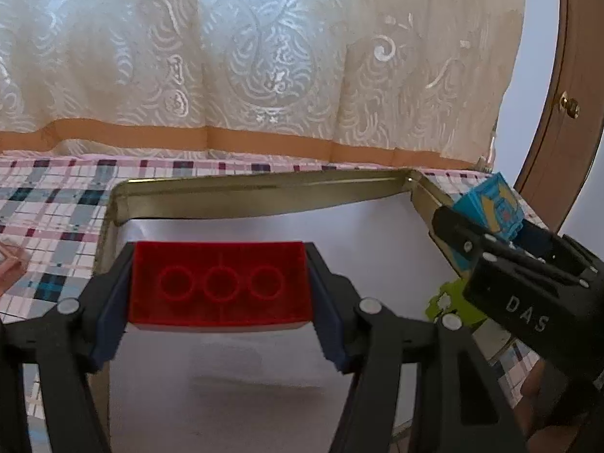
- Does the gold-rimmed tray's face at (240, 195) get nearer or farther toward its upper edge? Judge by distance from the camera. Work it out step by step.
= Normal (right, down, forward): [0.43, 0.54, -0.72]
Result: nearer
